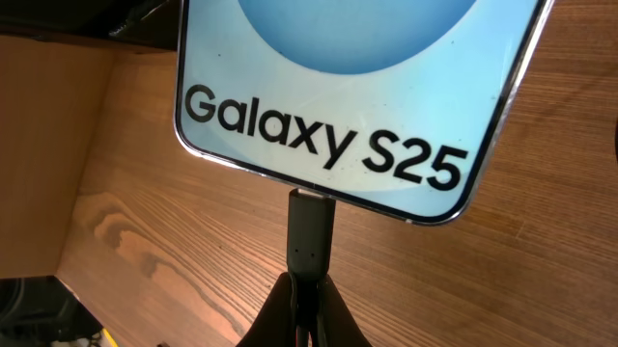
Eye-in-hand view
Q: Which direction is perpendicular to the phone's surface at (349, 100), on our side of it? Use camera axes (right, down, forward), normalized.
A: x=-0.28, y=0.15, z=-0.95
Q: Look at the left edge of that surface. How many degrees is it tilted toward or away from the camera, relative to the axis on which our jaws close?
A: Away by 17°
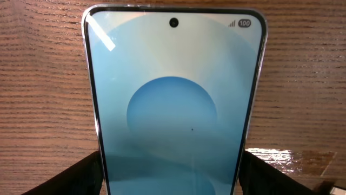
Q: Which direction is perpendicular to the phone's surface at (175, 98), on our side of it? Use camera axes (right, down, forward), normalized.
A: x=0.01, y=0.32, z=-0.95
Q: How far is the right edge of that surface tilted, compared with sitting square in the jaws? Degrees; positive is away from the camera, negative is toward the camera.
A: 1
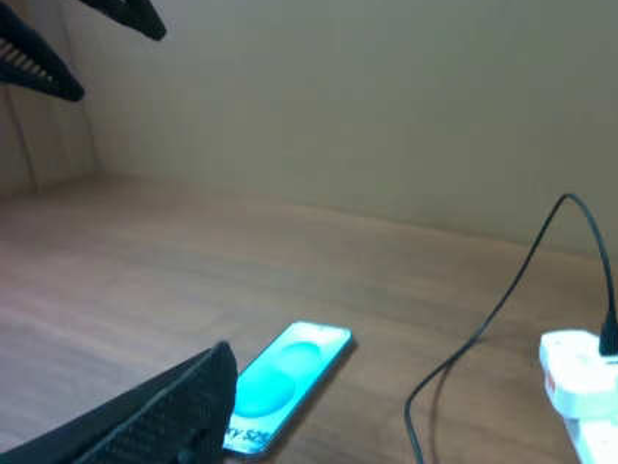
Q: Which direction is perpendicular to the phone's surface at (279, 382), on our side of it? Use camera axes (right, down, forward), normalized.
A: x=-0.11, y=-0.92, z=-0.39
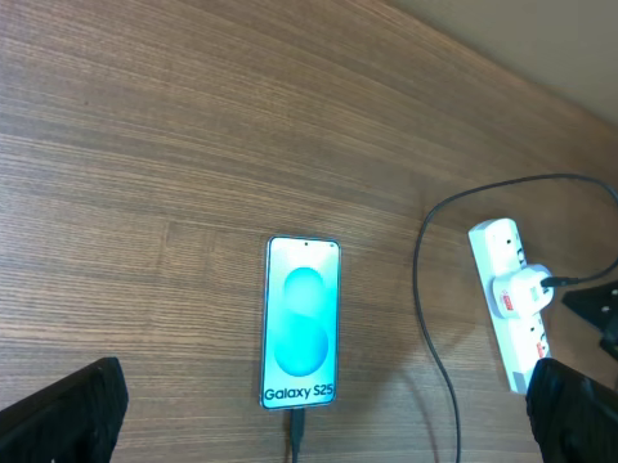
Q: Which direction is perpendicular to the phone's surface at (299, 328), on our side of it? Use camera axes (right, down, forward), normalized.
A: x=0.40, y=-0.10, z=-0.91
